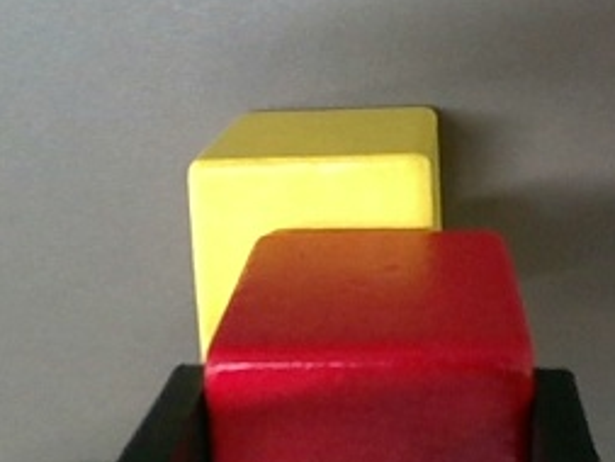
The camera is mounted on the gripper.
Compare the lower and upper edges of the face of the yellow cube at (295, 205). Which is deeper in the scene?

the lower edge

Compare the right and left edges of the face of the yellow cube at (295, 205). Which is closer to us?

the right edge

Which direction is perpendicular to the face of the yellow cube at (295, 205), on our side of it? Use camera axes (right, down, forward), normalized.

[-0.21, 0.24, -0.95]

